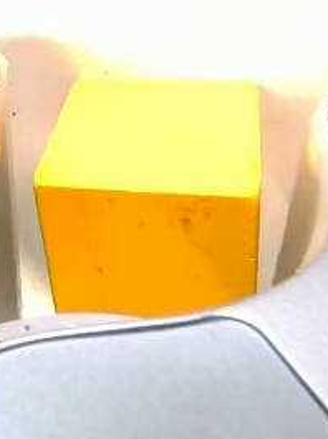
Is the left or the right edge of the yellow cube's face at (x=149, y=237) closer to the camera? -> right
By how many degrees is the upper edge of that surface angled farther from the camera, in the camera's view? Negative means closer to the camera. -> -38
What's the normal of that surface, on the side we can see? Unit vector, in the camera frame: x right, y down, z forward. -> (-0.11, 0.60, -0.80)
